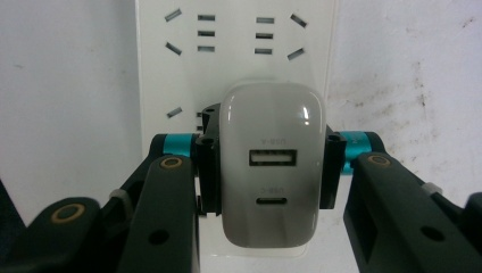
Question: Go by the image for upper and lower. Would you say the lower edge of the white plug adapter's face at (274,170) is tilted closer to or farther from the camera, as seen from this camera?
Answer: Farther.

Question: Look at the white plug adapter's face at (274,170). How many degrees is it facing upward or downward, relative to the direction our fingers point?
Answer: Up by 4°.

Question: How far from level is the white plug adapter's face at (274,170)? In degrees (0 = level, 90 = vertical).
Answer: 1°.

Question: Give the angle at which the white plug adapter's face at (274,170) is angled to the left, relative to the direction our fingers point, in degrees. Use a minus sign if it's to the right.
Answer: 2

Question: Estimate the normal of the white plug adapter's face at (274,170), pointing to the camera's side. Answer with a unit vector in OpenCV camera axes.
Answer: [-0.03, 0.24, -0.97]

